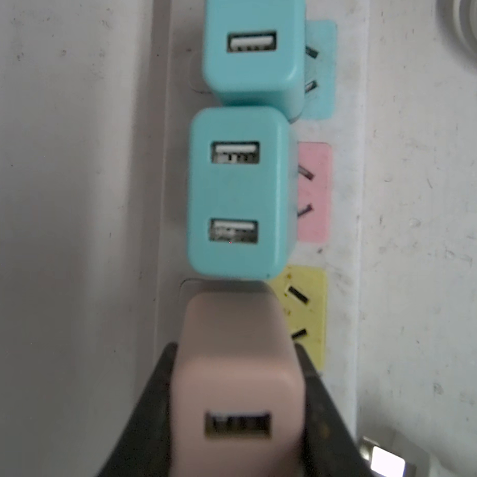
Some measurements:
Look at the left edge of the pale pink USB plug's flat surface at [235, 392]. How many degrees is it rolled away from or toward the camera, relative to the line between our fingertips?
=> away by 2°
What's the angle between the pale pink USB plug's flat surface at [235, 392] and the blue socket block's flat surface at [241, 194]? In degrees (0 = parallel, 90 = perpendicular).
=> 11°
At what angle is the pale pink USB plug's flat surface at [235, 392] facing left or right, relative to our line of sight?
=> left by 1°
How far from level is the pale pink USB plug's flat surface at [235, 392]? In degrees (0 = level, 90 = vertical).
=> 12°
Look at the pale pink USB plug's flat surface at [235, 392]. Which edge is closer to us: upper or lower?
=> upper
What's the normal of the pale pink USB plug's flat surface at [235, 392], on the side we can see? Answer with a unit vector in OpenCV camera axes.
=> [-0.01, 0.23, -0.97]
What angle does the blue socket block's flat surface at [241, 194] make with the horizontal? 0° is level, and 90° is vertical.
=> 2°
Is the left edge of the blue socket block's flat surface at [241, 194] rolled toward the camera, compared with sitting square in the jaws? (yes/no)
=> no
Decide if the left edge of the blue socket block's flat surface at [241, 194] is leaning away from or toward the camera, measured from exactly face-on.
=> away
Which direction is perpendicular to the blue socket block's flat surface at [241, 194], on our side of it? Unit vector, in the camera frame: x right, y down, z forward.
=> [-0.19, 0.15, -0.97]
